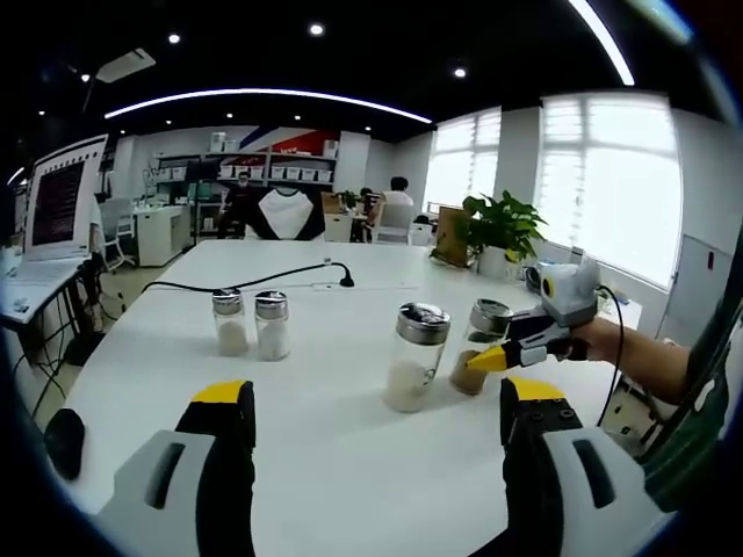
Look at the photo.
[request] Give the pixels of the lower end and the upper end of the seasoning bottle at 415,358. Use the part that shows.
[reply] 401,411 and 427,304
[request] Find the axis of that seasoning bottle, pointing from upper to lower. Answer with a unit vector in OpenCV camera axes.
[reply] (-0.11, 0.96, 0.27)
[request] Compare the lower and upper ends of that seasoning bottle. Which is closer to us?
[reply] Upper.
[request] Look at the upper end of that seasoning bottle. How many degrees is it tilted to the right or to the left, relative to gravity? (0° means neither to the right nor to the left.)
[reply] Left by 1°.
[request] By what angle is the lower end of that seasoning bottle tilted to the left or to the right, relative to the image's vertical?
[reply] Left by 13°.
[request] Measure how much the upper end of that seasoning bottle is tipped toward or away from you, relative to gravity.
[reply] Away by 2°.
